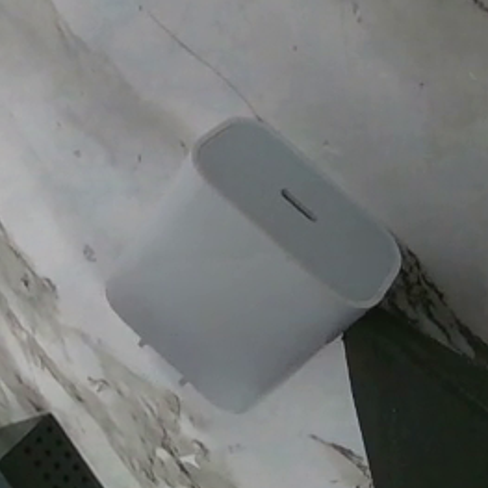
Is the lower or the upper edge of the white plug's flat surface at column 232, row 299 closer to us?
upper
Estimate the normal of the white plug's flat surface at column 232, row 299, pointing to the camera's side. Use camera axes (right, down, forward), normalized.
(-0.32, 0.47, -0.82)
